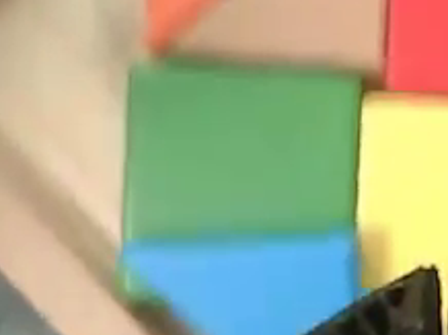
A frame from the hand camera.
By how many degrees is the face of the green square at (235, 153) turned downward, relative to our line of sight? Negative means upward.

1

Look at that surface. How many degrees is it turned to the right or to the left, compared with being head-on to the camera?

to the left by 11 deg

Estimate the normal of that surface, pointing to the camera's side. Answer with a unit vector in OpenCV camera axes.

x=-0.19, y=0.03, z=-0.98

